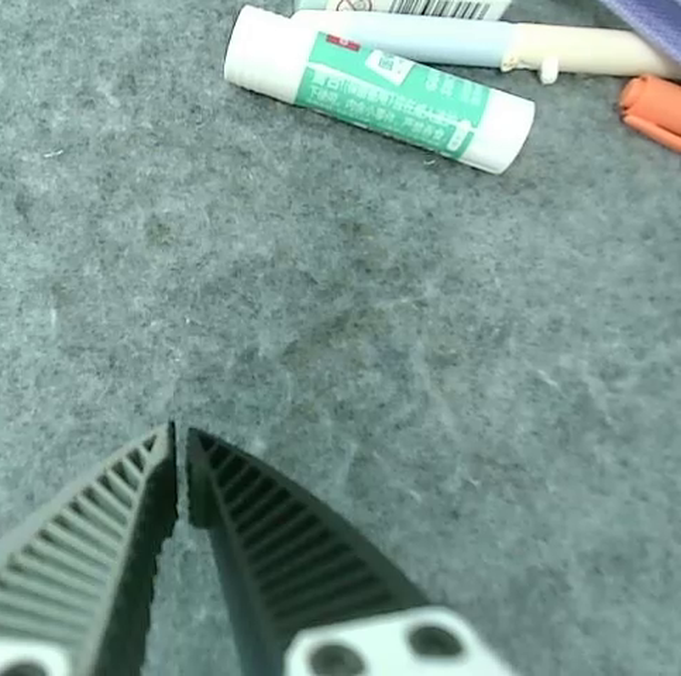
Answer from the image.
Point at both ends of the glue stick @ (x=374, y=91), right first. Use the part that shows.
(x=523, y=145) and (x=231, y=39)
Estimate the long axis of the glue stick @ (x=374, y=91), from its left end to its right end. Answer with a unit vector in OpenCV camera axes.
x=0.93, y=0.36, z=0.12
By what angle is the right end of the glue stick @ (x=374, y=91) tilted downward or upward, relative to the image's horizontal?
Downward by 20 degrees.
